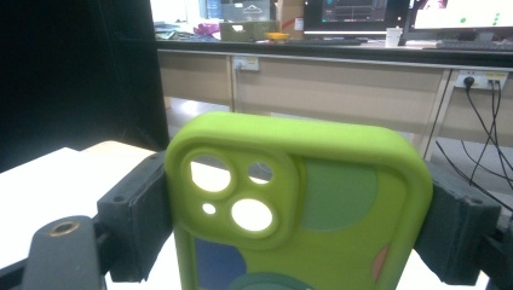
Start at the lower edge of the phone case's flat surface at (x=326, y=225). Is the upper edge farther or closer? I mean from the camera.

Closer

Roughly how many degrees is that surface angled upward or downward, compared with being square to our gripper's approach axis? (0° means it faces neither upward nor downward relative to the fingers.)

1 degree down

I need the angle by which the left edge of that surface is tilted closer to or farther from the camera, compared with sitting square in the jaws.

9 degrees farther

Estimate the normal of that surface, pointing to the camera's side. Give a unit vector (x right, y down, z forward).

[-0.15, 0.33, -0.93]

